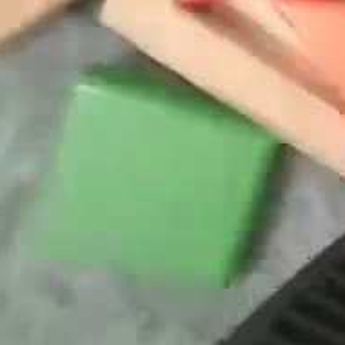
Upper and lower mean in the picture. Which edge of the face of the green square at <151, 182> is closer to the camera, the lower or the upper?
upper
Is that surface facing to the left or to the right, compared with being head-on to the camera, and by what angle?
22° left
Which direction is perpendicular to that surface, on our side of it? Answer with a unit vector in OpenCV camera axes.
(-0.33, 0.34, -0.88)
